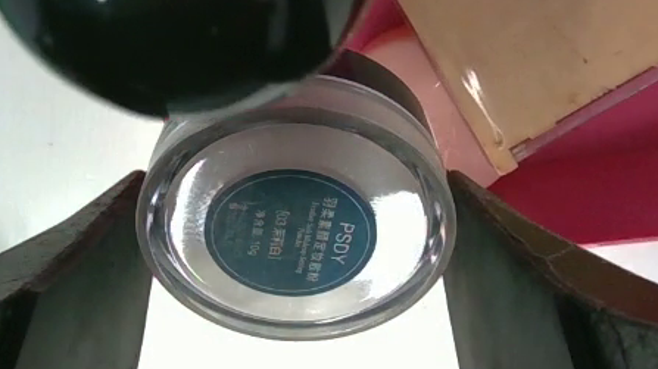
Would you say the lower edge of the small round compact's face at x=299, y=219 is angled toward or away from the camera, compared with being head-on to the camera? away
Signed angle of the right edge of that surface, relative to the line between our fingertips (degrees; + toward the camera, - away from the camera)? 2
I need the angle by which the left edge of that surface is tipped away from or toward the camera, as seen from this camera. 3° away
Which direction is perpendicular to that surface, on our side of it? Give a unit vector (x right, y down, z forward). [0.00, 0.55, -0.83]
